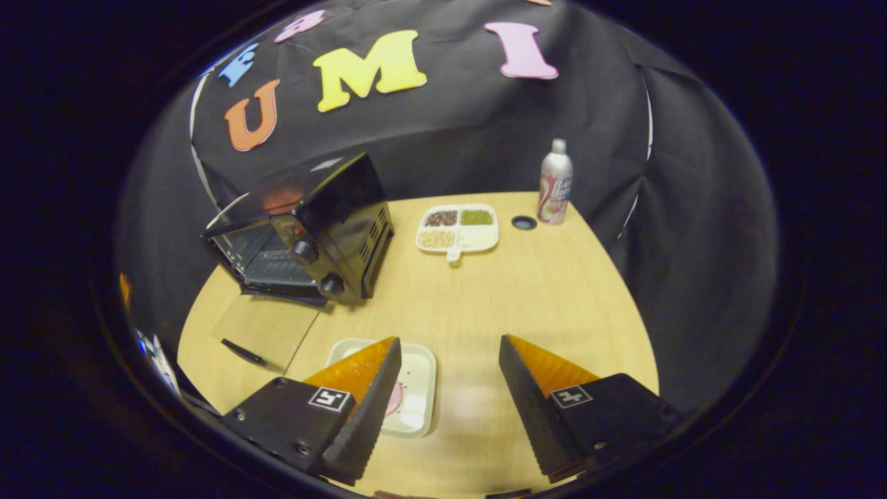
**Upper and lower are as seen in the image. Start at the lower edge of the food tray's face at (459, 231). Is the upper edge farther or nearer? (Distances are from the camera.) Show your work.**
Normal (right, down, forward): (-0.16, -0.74, -0.65)
Result: farther

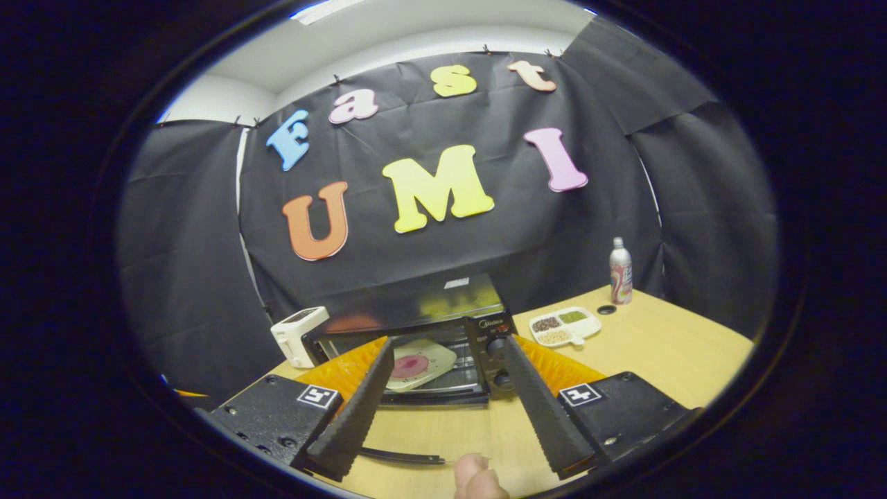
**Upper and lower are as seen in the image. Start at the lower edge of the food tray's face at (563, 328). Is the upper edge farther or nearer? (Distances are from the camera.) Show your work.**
Normal (right, down, forward): (-0.28, -0.96, -0.06)
Result: farther

